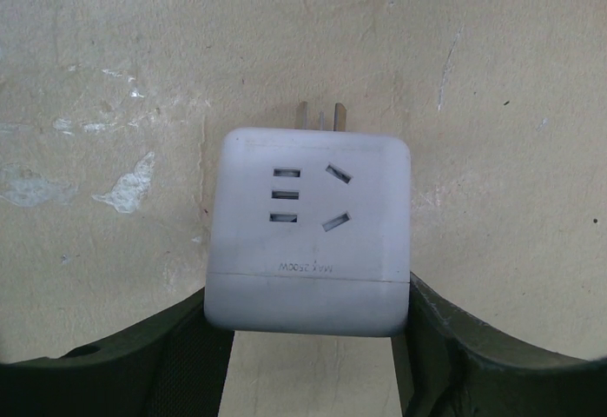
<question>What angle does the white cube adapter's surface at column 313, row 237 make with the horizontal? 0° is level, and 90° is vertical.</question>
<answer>30°.</answer>
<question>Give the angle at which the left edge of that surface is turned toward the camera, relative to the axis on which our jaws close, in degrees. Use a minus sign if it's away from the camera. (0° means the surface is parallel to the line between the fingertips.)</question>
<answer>2</answer>
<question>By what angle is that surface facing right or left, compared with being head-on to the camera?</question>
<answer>1° left.</answer>
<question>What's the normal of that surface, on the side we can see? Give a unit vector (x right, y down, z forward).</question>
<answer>[-0.05, -0.18, -0.98]</answer>
